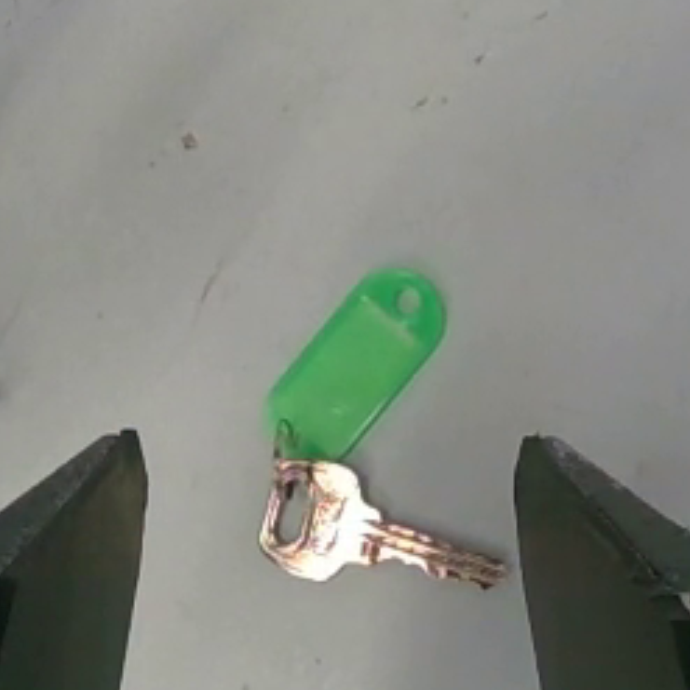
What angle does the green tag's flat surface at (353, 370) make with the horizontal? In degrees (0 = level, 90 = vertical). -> 1 deg
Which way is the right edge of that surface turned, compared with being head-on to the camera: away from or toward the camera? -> toward the camera
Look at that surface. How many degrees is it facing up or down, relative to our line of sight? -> up by 9 deg
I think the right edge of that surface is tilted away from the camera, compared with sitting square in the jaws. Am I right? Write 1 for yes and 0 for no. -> 0
